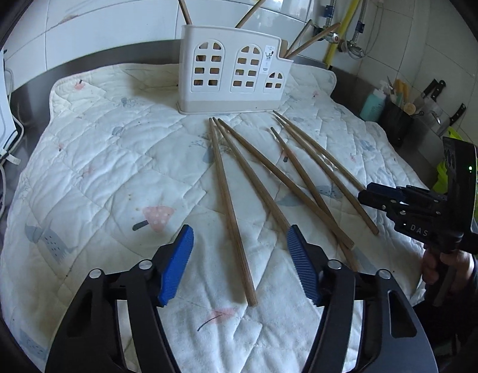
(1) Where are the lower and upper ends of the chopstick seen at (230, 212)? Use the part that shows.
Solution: (254, 306) and (209, 117)
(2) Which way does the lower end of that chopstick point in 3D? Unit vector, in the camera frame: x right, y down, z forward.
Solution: x=0.22, y=0.75, z=-0.62
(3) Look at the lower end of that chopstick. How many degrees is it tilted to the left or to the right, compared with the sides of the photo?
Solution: Right by 13°
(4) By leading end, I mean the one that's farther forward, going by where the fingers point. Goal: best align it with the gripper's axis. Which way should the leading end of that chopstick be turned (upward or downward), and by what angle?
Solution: Turn it down by 34°
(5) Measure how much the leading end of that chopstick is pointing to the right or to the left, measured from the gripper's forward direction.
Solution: Left by 15°
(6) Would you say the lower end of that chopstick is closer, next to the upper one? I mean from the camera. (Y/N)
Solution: Y
